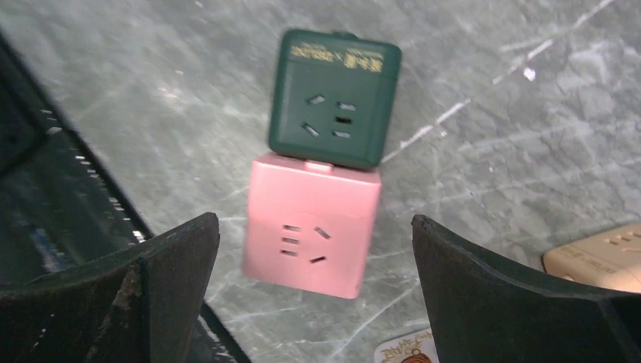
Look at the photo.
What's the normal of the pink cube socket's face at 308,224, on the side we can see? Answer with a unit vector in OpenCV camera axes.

(-0.12, 0.19, -0.97)

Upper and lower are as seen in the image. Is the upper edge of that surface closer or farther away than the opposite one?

closer

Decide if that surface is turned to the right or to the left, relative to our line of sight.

left

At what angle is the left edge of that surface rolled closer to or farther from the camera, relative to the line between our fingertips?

6 degrees farther

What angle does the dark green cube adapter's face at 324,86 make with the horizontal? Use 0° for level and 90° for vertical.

4 degrees

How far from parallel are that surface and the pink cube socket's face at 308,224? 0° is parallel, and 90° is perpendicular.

1 degree

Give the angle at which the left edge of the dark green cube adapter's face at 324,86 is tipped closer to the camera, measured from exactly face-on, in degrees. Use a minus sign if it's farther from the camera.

-6

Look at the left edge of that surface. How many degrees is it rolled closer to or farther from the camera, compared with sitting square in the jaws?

5 degrees farther

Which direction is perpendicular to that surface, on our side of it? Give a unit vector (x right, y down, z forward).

(-0.12, 0.17, -0.98)

